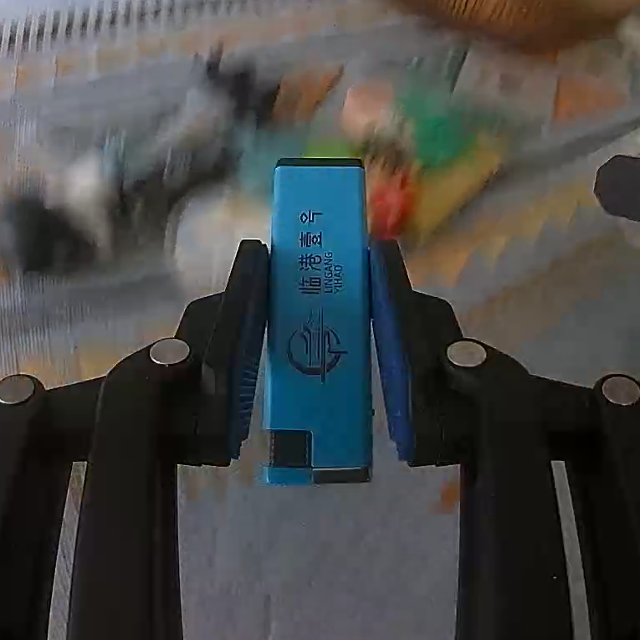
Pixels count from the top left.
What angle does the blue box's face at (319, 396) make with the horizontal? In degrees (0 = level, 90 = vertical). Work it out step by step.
Normal (right, down, forward): x=0.03, y=-0.19, z=-0.98
Up: x=0.13, y=-0.39, z=-0.91
Result: 14 degrees
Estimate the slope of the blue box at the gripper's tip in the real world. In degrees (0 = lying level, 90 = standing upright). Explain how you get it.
Ends: upper (321, 158); lower (321, 484)
Axis, lower to upper (right, down, forward): x=0.00, y=-0.97, z=0.26
Up: x=0.13, y=-0.39, z=-0.91
Result: 8 degrees
